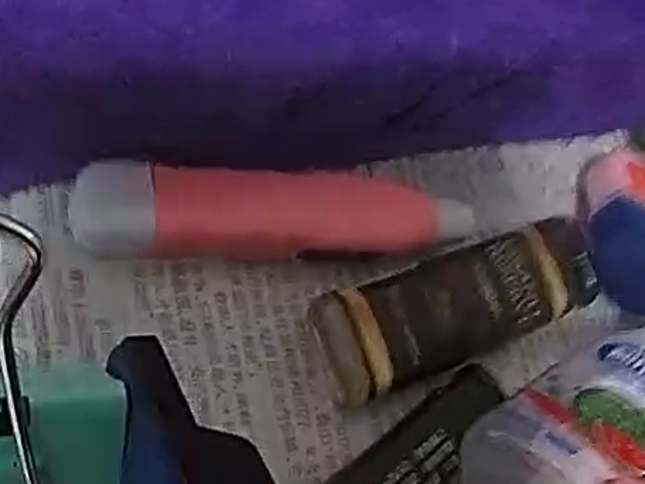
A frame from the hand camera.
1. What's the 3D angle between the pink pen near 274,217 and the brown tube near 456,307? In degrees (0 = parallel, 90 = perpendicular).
15 deg
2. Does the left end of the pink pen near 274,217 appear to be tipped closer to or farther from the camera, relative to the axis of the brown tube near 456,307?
Farther from the camera
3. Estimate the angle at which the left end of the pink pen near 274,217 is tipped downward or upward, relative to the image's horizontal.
Upward by 2 deg
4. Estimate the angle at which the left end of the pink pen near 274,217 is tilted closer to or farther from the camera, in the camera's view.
Closer to the camera by 26 deg
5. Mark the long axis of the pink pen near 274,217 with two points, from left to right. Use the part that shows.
69,209 and 477,221
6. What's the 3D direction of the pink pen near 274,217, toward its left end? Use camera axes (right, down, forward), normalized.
(-0.88, -0.02, -0.47)
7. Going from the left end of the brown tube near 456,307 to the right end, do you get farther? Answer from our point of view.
Yes
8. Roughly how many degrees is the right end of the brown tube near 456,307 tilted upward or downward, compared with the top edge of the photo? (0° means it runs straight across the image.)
Upward by 22 deg
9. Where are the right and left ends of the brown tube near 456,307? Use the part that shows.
587,251 and 321,357
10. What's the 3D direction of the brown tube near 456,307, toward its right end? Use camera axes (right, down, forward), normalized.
(0.79, -0.20, 0.58)
